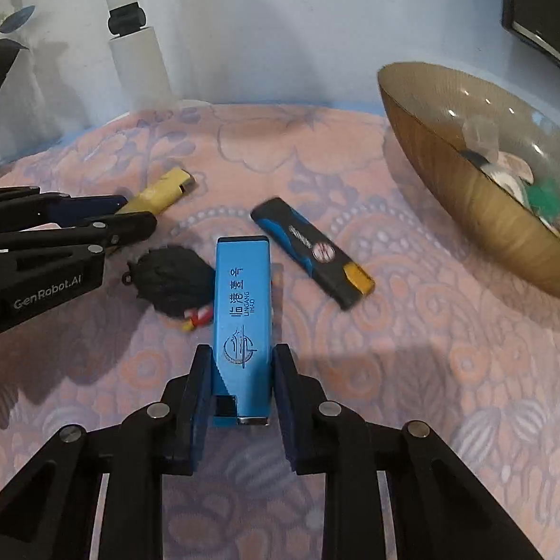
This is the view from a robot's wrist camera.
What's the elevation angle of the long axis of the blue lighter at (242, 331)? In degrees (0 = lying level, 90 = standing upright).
11°
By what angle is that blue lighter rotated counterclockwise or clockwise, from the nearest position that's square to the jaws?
counterclockwise by 1°
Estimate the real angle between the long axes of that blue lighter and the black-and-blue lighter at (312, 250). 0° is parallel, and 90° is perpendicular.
35°
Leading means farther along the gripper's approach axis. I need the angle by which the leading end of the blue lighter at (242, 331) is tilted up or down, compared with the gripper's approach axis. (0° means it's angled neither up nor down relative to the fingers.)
up by 53°
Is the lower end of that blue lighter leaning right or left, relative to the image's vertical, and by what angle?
right by 1°
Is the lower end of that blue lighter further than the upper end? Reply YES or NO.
NO
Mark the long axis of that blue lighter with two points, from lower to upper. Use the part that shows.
(243, 426) and (240, 236)
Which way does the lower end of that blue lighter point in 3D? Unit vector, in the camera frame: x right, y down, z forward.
[0.06, 0.93, -0.37]
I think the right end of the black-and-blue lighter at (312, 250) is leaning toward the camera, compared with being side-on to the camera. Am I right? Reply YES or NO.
YES
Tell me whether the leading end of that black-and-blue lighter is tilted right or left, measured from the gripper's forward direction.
left
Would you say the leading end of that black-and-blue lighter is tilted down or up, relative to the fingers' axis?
up
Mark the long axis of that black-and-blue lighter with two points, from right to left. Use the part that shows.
(364, 301) and (259, 201)
